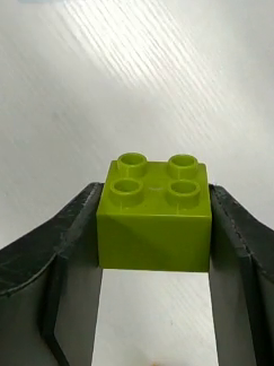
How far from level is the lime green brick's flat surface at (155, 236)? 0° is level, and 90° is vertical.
36 deg
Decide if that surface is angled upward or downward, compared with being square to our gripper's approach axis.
upward
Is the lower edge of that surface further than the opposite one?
yes
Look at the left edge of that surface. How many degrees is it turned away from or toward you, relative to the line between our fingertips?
2 deg away from me
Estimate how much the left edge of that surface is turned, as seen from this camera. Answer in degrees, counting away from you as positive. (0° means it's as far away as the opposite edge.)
3
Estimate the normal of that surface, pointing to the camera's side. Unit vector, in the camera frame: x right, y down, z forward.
x=-0.08, y=0.51, z=-0.86
